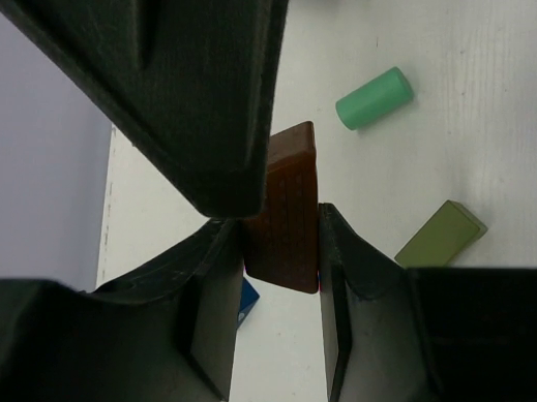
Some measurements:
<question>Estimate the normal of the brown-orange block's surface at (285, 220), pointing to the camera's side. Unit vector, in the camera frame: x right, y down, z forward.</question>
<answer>[-0.05, 0.44, -0.90]</answer>
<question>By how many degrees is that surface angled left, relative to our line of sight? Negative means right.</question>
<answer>1</answer>
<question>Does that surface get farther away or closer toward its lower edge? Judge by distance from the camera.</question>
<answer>Farther away</answer>
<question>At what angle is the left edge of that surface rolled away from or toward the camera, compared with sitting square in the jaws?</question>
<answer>0 degrees</answer>
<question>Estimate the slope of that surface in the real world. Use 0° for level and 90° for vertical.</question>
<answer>47 degrees</answer>
